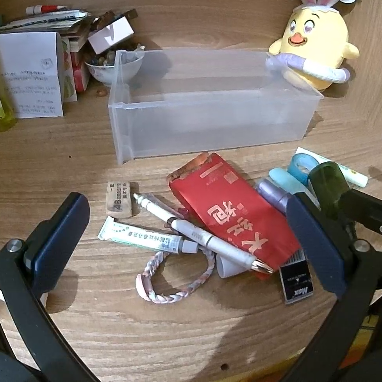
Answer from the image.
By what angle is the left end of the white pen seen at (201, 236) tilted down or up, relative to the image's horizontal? up by 29 deg
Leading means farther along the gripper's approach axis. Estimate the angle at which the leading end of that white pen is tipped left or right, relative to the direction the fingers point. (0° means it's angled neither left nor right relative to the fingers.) left by 49 deg
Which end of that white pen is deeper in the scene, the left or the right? left
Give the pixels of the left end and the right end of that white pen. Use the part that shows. (133, 194) and (272, 272)
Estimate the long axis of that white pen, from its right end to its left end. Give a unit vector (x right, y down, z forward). [-0.77, -0.38, 0.51]
